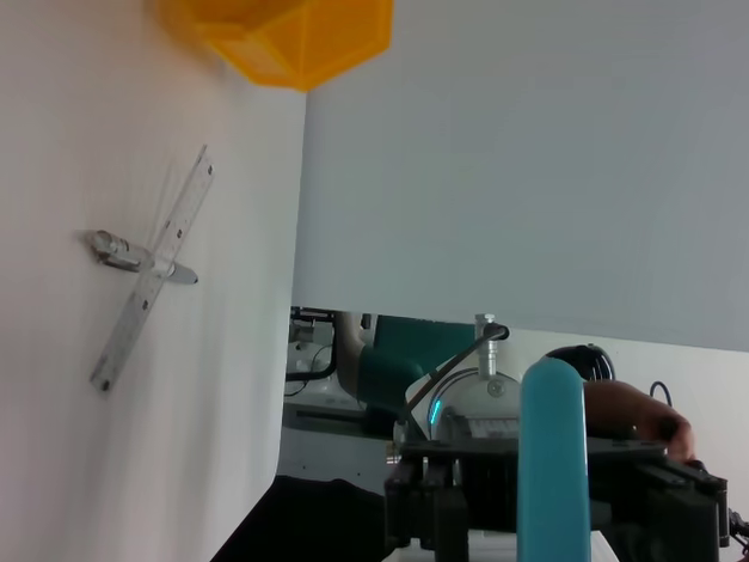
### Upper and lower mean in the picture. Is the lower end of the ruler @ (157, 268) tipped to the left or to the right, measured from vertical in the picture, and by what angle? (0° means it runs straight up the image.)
to the left by 26 deg

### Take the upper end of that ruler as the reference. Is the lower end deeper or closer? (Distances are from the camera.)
closer

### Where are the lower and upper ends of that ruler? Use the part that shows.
(97, 390) and (214, 150)

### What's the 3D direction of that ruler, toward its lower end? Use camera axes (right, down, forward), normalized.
x=-0.27, y=0.85, z=-0.45

